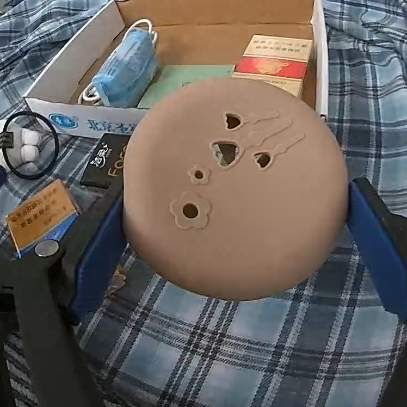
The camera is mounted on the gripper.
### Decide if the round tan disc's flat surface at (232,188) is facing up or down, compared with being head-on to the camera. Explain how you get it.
Normal (right, down, forward): (-0.04, -0.26, -0.96)
Result: Up.

